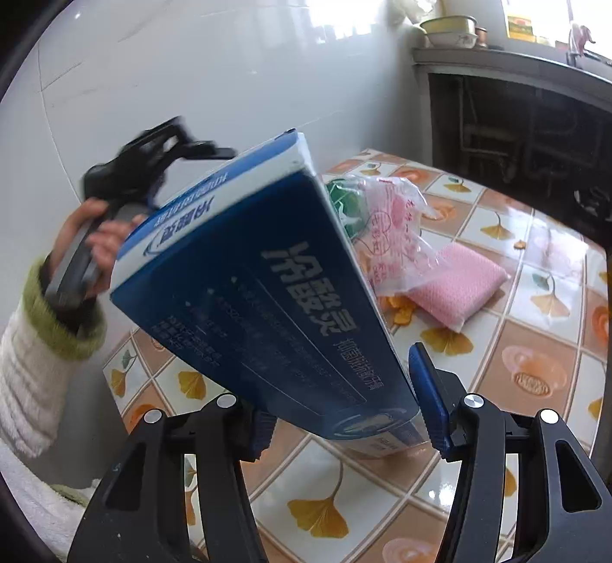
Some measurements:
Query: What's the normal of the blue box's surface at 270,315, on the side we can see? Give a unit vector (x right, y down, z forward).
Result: [0.08, 0.65, -0.76]
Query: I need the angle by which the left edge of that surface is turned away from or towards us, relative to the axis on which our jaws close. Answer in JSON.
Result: {"direction": "towards", "degrees": 12}
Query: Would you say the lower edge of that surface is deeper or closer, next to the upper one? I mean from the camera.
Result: Deeper
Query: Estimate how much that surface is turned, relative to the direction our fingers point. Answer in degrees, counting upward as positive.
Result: -28
